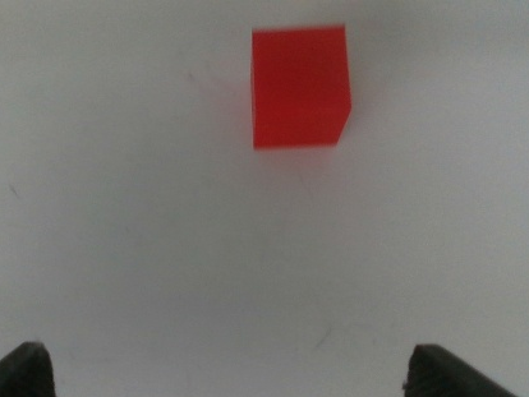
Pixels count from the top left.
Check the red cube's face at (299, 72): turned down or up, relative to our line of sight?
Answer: up
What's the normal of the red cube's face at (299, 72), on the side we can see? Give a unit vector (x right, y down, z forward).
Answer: x=0.04, y=-0.31, z=-0.95
